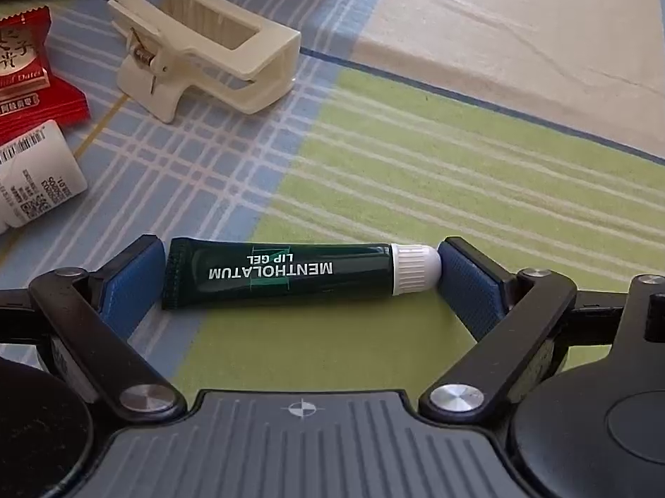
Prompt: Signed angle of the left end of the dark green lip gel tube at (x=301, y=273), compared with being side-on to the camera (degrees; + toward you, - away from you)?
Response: 0

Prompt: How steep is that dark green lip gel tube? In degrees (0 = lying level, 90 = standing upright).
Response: 0°.

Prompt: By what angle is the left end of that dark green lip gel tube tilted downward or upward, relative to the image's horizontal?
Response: 1° down.

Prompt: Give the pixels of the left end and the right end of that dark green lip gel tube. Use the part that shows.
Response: (x=161, y=273) and (x=441, y=266)

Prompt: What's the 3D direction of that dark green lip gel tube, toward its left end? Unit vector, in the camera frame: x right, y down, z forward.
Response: (-1.00, 0.03, -0.06)

